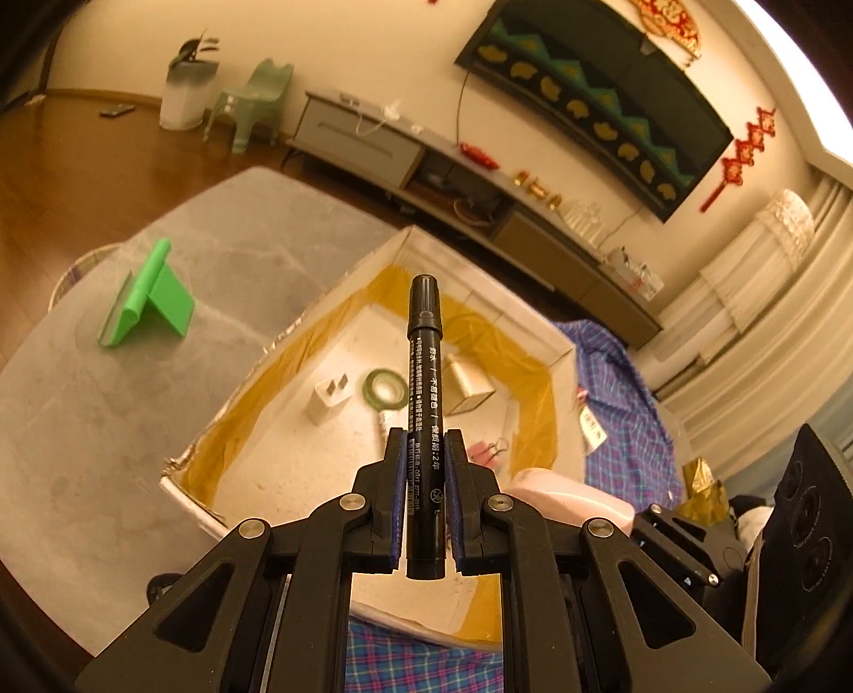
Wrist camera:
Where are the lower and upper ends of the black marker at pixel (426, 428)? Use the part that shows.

(425, 580) and (426, 274)

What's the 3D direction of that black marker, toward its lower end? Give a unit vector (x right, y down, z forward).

x=0.00, y=0.84, z=-0.53

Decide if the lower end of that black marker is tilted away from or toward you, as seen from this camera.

Toward.

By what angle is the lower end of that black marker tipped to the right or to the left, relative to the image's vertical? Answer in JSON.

{"direction": "none", "degrees": 0}

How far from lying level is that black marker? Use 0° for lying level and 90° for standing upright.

9°.

